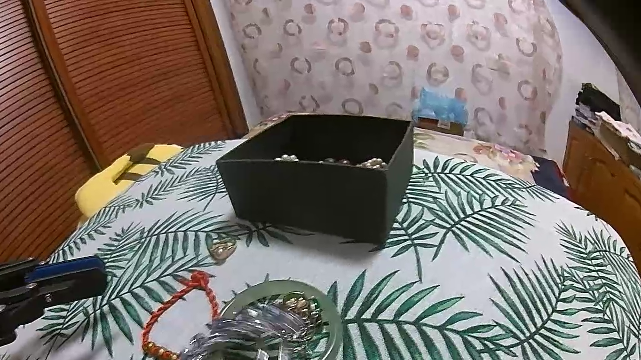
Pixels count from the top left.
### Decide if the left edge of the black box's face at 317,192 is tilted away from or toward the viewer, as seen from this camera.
Away.

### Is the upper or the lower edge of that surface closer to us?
Upper.

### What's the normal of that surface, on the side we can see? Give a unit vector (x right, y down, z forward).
[-0.39, 0.47, -0.79]

